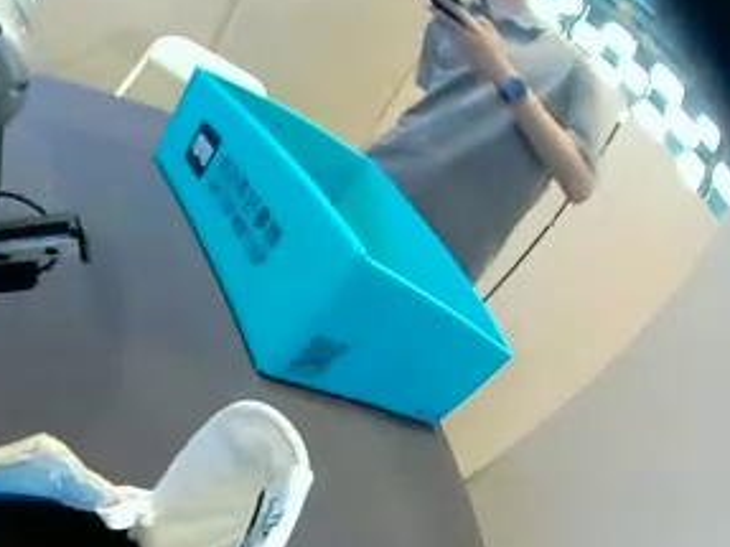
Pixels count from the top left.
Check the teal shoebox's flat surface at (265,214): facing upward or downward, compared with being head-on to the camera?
Upward.
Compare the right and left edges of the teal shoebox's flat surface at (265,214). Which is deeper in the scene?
The left edge.
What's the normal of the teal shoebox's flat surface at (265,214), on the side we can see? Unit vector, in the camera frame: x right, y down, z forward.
x=-0.60, y=-0.28, z=-0.75
